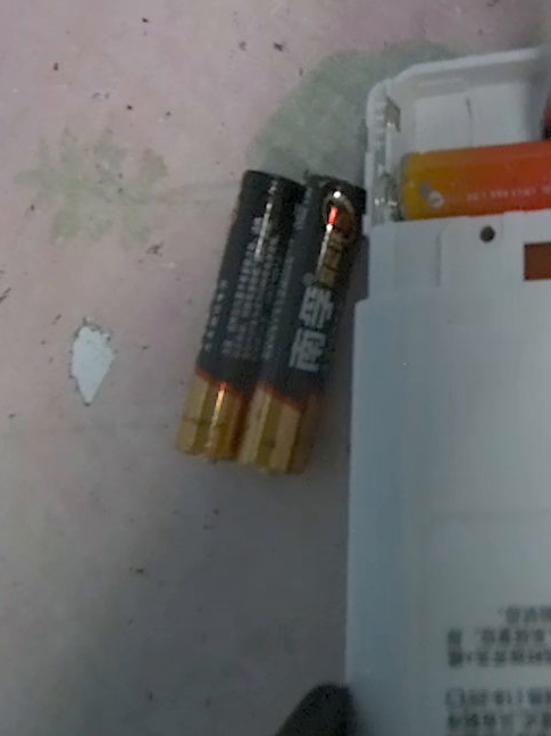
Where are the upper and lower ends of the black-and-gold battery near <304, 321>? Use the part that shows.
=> <339, 180> and <267, 470>
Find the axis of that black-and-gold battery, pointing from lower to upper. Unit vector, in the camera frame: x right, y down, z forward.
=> (0.23, -0.97, -0.03)
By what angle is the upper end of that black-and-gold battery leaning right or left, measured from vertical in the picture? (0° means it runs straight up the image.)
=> right by 14°
